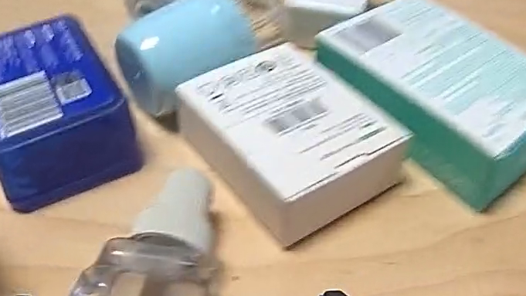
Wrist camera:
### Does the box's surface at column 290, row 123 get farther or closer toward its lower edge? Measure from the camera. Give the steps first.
Normal (right, down, forward): [-0.01, -0.73, -0.68]
Result: closer

